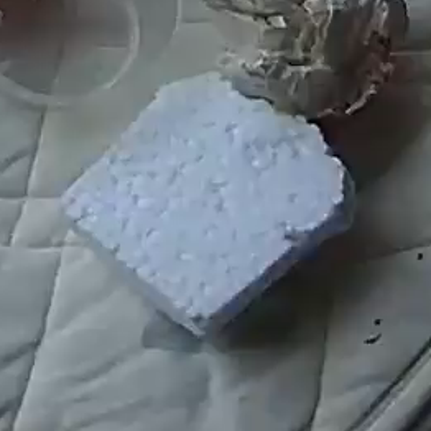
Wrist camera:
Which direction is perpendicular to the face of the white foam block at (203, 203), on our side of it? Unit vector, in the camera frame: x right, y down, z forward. (-0.10, -0.38, -0.92)
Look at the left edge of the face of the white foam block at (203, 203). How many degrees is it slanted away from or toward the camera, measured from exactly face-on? 7 deg away
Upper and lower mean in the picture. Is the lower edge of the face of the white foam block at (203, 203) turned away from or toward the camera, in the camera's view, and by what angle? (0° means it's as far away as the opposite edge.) 23 deg toward
